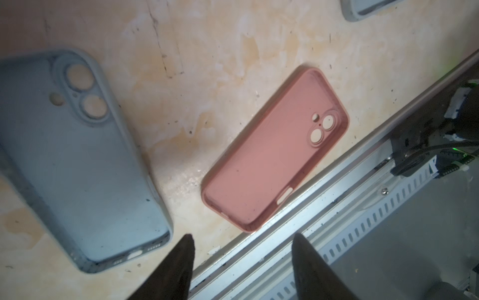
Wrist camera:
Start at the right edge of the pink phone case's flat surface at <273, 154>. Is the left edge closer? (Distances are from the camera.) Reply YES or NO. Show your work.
Normal (right, down, forward): (0.26, 0.32, -0.91)
Result: YES
